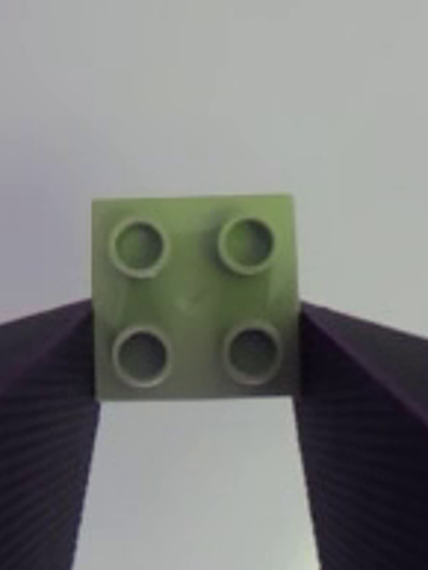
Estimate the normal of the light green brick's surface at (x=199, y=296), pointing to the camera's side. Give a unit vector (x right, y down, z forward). x=0.01, y=0.01, z=-1.00
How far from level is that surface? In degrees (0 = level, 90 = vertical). 8°
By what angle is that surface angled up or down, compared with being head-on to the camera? down by 2°
